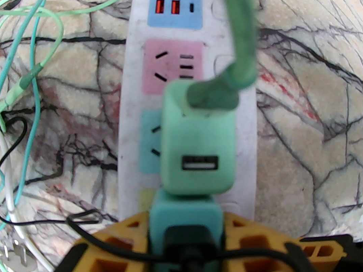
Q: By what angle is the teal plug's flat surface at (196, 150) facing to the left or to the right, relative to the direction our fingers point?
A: right by 2 deg
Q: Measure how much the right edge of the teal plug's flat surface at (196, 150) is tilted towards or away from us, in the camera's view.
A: away by 7 deg
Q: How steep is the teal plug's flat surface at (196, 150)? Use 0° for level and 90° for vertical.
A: 3 deg
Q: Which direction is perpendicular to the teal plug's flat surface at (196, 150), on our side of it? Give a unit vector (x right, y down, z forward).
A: (0.06, -0.02, -1.00)
